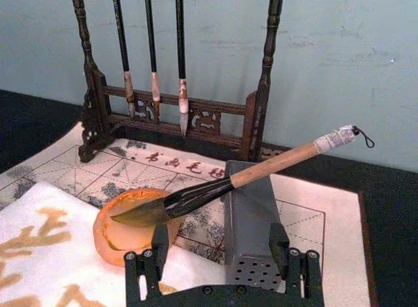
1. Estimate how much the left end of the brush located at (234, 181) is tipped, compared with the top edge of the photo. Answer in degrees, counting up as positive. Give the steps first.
Ends: left (115, 229); right (359, 130)
Result: -22
